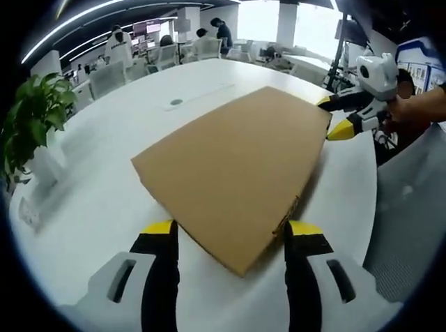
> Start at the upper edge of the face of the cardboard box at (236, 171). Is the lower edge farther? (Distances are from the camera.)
no
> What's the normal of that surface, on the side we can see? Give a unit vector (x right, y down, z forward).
(0.01, -0.60, -0.80)
